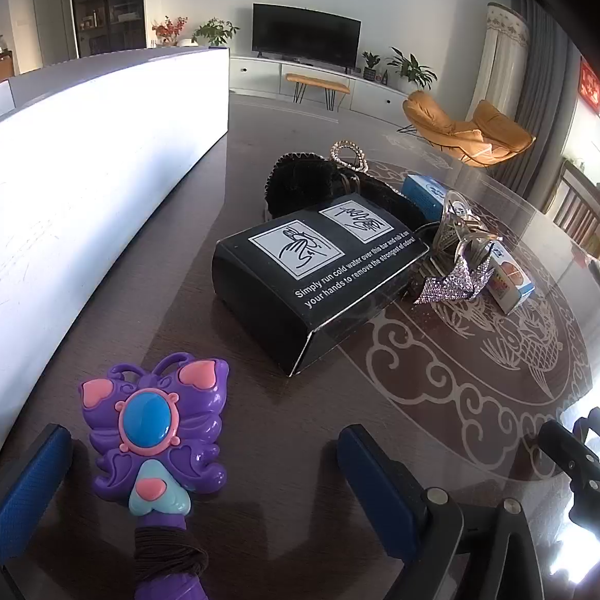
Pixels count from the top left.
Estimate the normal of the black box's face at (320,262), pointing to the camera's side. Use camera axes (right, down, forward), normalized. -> x=0.23, y=-0.64, z=-0.73
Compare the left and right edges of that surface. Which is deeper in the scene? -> Right.
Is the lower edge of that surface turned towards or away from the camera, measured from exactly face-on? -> Towards.
